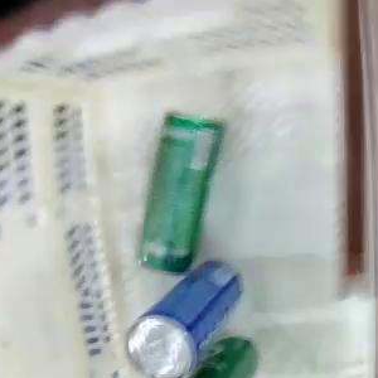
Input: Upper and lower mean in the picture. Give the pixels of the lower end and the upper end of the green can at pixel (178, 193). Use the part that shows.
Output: (165, 271) and (194, 116)
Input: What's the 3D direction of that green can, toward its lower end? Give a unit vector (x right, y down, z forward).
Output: [-0.18, 0.97, 0.19]
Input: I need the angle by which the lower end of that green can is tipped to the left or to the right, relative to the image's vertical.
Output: 11 degrees left.
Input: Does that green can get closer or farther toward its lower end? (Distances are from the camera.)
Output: Farther.
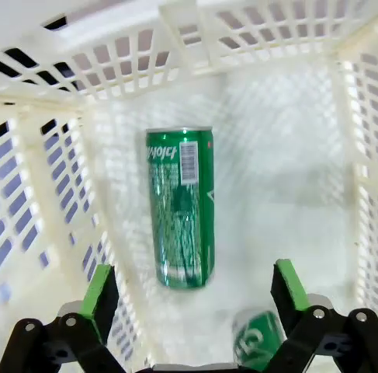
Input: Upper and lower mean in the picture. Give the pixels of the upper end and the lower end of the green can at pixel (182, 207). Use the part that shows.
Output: (176, 127) and (189, 288)
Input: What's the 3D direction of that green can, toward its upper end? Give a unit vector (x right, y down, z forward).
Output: [-0.07, -0.97, -0.25]
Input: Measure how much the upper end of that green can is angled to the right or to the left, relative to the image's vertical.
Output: 5 degrees left.
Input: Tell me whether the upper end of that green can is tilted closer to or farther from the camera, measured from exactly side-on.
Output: Closer.
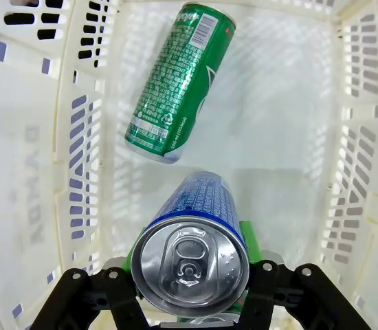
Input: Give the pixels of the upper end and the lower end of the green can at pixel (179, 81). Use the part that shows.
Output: (214, 8) and (147, 156)
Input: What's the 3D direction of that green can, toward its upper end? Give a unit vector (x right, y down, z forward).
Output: [0.39, -0.90, -0.17]
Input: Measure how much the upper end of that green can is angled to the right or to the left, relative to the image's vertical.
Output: 24 degrees right.
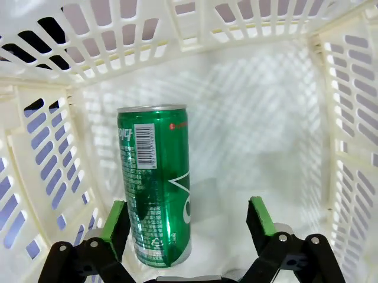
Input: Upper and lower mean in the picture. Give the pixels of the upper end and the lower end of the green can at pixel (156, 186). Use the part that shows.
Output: (152, 105) and (163, 267)
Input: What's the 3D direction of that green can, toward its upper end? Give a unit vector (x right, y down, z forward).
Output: [-0.02, -0.99, -0.16]
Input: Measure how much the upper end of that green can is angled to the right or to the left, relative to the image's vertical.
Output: 4 degrees left.
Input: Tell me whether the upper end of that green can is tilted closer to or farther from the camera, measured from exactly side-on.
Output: Closer.
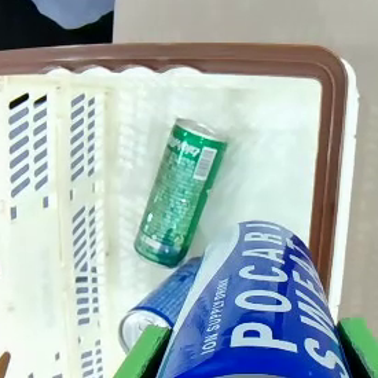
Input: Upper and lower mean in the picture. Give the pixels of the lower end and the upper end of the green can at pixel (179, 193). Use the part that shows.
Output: (157, 262) and (201, 124)
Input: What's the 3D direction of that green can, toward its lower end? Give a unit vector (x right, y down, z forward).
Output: [-0.29, 0.91, 0.30]
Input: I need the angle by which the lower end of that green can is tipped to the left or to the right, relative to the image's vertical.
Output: 18 degrees left.
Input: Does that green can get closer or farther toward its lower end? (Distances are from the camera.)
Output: Farther.
